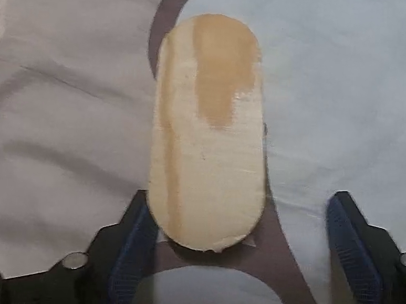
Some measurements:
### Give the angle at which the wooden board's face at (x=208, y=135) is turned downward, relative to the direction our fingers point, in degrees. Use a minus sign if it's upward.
-34

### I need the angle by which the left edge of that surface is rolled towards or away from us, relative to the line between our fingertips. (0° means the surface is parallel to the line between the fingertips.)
Towards by 4 deg

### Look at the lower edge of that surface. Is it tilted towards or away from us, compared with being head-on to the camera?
Towards

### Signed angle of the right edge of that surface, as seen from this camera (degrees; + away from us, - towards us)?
-2

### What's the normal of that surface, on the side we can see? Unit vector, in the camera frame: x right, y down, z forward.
x=-0.05, y=-0.21, z=-0.98

